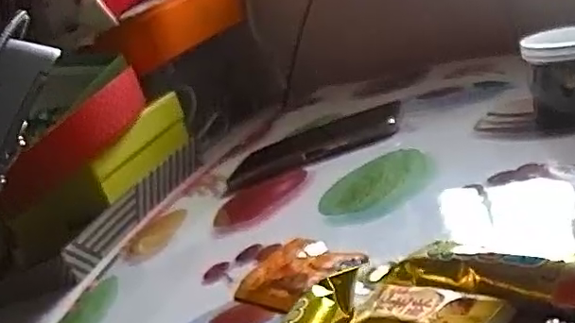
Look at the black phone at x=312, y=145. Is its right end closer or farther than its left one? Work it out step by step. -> Ends: right x=404, y=117; left x=223, y=179
Axis, left to right (right, down, forward): [0.88, -0.28, -0.38]
Result: Closer.
